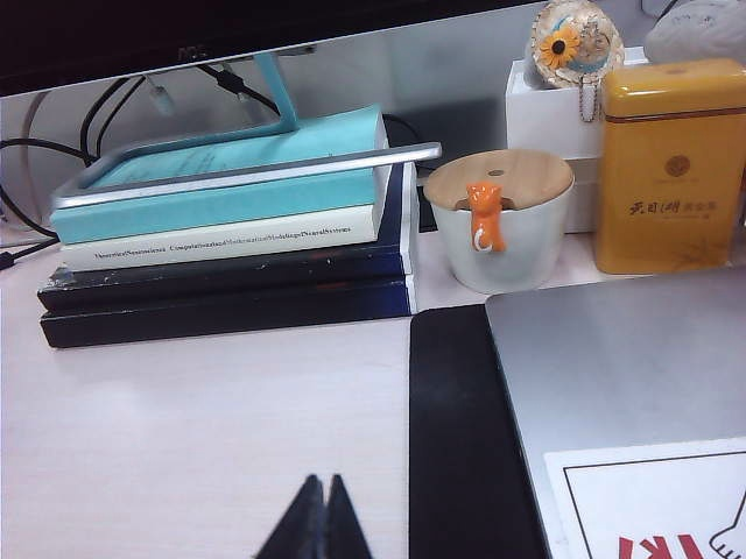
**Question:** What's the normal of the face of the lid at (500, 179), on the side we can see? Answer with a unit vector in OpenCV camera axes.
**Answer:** [-0.21, -0.78, -0.60]

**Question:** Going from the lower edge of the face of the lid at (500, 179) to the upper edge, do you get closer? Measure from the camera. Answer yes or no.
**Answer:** no

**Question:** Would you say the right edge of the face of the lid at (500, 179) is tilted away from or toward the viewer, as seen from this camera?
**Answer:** toward the viewer

